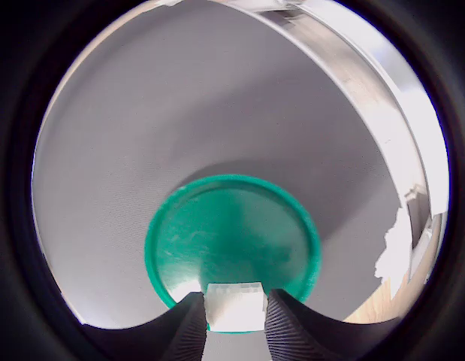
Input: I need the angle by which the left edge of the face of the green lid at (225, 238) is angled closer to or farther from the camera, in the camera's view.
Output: farther by 3 deg
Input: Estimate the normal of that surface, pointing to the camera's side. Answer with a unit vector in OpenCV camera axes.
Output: x=-0.02, y=-0.06, z=-1.00
